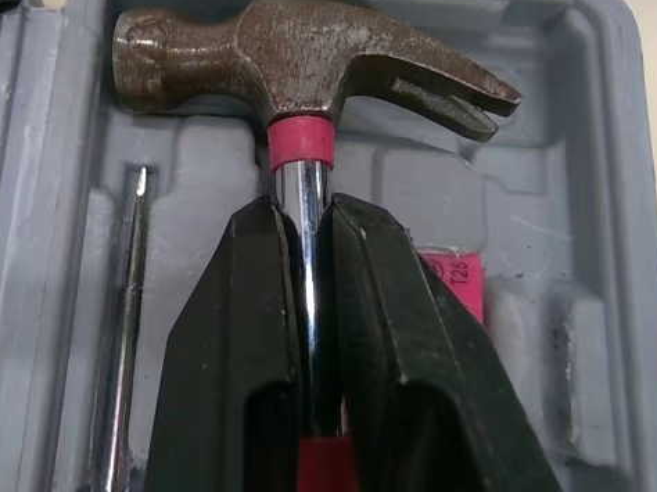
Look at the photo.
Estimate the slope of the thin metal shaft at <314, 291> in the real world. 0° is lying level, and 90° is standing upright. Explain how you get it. Ends: upper <301, 161>; lower <329, 436>
Axis, lower to upper (right, down, forward): [-0.11, -0.95, 0.30]
Up: [0.20, -0.02, -0.98]
Result: 18°.
